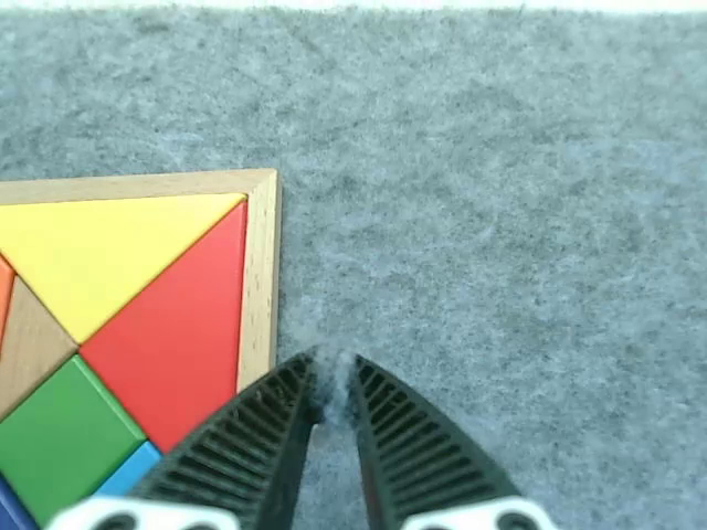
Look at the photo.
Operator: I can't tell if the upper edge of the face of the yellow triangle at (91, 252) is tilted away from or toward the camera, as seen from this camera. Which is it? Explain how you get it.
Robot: Normal (right, down, forward): [-0.06, -0.34, -0.94]
Result: Away from the camera.
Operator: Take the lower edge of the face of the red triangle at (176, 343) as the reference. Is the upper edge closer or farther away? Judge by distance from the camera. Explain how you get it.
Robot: Normal (right, down, forward): [-0.05, -0.33, -0.94]
Result: Farther away.
